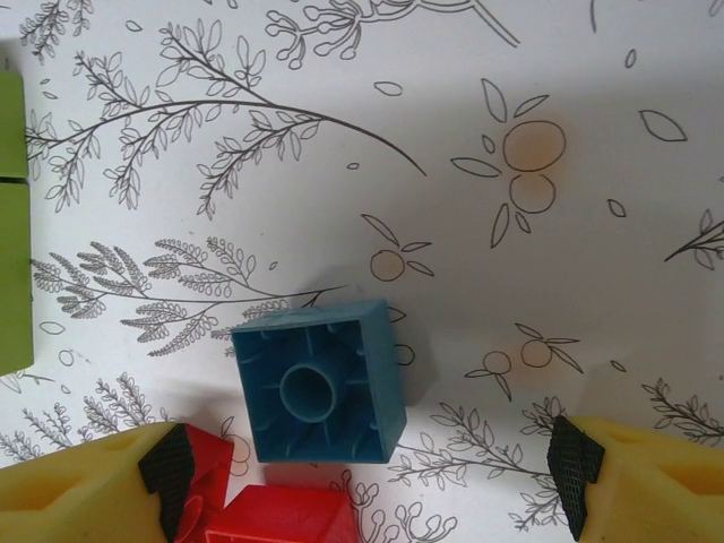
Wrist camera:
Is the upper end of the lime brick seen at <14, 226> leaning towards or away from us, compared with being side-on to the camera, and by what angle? 7° towards us
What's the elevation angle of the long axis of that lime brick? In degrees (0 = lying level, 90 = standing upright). 1°
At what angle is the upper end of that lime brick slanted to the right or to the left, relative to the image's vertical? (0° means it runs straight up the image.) 1° to the left
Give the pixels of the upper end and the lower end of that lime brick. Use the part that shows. <11, 72> and <17, 372>
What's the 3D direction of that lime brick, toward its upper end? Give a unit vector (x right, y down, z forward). (0.11, -0.98, -0.16)
